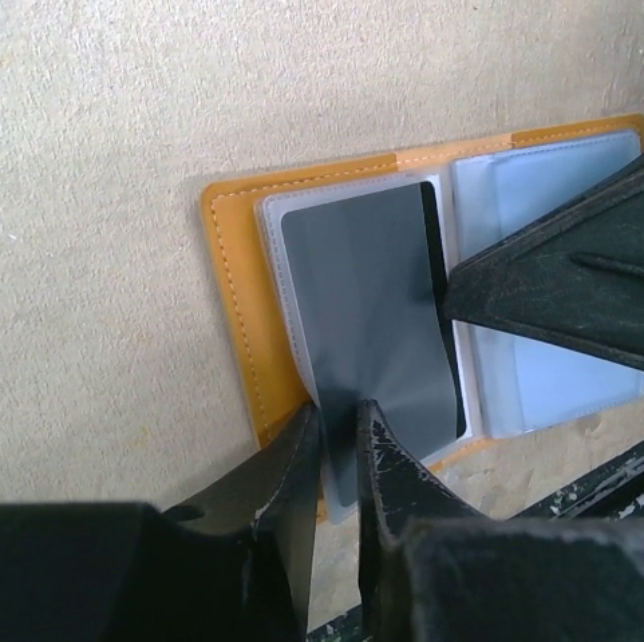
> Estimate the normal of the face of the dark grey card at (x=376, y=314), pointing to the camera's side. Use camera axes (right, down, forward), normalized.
[0.38, 0.13, -0.91]
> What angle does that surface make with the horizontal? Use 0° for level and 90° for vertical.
2°
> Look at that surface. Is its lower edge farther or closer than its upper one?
Farther
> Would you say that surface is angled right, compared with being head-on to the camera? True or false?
True
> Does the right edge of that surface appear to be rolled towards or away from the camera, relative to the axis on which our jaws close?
Away
